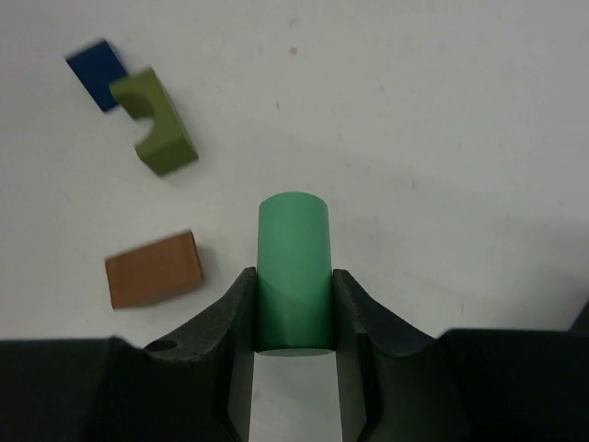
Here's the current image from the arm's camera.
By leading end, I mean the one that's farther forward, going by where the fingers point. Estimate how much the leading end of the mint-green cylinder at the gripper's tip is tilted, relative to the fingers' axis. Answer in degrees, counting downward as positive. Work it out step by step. Ends: upper x=291, y=191; lower x=296, y=356
Axis, lower to upper (right, down, forward): [-0.03, -0.91, 0.41]
Fingers: [0.01, -0.76, 0.65]
Result: -17
